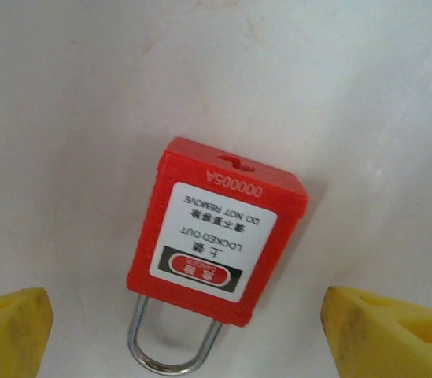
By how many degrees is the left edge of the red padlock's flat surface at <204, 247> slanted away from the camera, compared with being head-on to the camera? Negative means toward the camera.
3
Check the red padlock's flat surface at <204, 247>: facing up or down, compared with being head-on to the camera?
down
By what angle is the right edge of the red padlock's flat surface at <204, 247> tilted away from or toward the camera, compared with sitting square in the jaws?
toward the camera by 6°
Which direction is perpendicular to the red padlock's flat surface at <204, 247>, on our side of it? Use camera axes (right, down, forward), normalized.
(-0.01, 0.35, -0.94)
